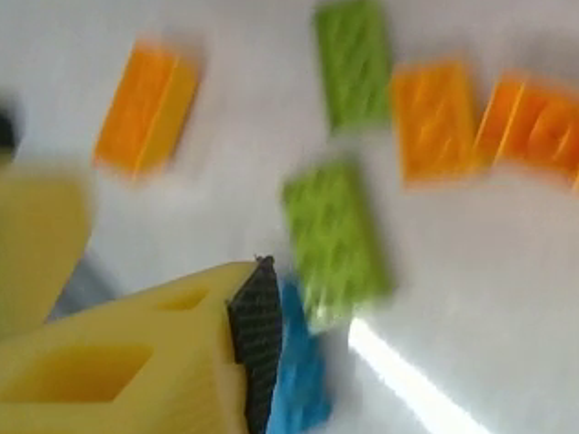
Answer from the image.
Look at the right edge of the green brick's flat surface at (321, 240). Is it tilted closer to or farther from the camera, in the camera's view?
closer
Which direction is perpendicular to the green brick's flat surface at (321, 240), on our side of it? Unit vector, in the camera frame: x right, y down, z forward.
(-0.49, -0.04, -0.87)
